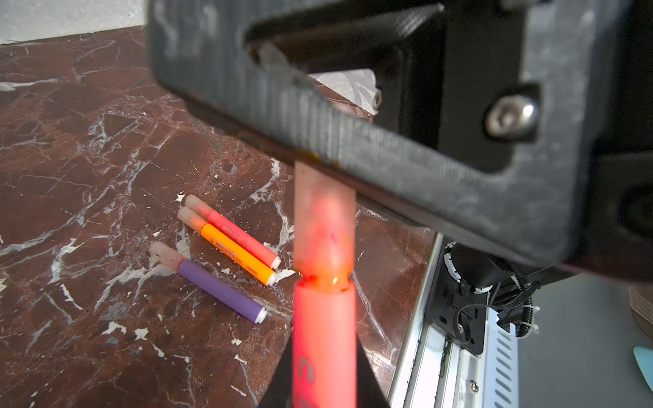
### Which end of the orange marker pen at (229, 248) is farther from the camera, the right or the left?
the left end

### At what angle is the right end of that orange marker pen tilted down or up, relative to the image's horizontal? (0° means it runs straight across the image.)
38° down

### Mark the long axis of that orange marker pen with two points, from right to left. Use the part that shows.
(274, 283) and (180, 208)

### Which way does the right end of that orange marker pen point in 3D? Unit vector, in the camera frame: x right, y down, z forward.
x=0.83, y=0.54, z=-0.14

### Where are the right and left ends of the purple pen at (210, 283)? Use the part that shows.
(264, 319) and (151, 244)

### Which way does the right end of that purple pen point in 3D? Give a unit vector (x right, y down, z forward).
x=0.87, y=0.48, z=-0.08

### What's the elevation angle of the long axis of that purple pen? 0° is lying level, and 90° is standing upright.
0°

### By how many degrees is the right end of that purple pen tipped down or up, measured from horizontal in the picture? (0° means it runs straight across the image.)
34° down

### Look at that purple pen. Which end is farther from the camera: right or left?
the left end

